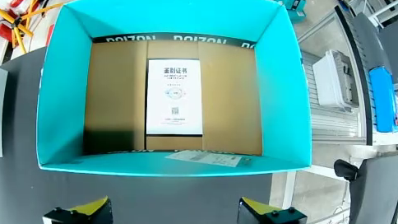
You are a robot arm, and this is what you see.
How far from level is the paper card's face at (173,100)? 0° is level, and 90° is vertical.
0 degrees

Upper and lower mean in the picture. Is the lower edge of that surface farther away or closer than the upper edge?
Closer

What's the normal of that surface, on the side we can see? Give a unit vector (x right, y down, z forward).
(0.13, -0.14, -0.98)

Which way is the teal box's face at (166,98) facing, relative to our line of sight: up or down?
Up

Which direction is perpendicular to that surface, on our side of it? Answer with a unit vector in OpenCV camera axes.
(0.14, -0.14, -0.98)

